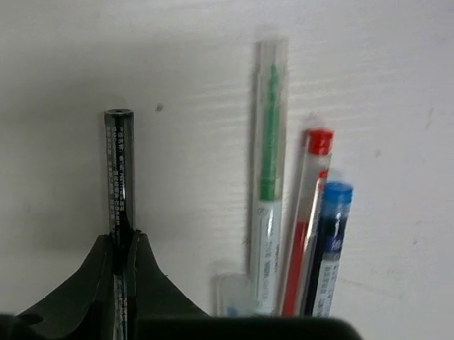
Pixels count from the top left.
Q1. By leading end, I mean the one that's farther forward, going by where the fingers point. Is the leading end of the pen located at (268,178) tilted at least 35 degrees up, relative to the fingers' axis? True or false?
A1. true

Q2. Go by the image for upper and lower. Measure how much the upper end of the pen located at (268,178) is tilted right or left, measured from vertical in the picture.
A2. right by 2 degrees

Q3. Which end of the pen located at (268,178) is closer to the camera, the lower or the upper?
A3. upper

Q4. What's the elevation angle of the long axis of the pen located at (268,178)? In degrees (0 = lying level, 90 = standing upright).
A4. 3 degrees

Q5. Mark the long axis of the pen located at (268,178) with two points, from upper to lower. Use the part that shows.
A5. (273,39) and (262,314)

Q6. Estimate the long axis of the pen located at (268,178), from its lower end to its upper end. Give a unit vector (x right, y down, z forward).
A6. x=0.00, y=-0.96, z=-0.28

